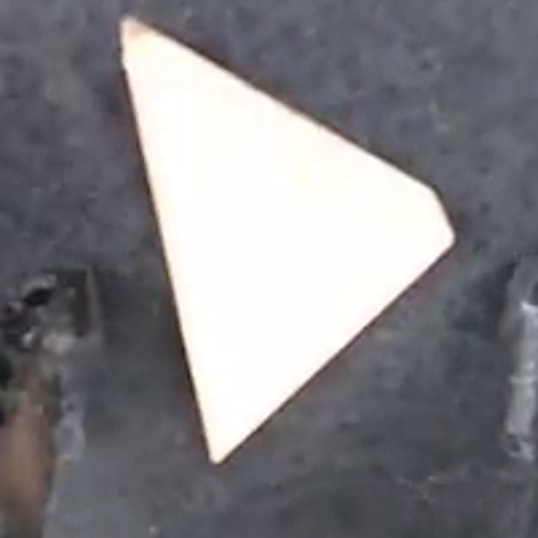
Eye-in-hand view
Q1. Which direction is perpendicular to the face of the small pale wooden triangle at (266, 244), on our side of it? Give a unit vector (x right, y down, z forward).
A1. (0.05, 0.56, -0.83)

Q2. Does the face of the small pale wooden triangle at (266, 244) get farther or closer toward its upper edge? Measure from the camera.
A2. closer

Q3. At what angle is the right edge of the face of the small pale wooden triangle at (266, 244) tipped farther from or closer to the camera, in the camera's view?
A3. farther by 3°

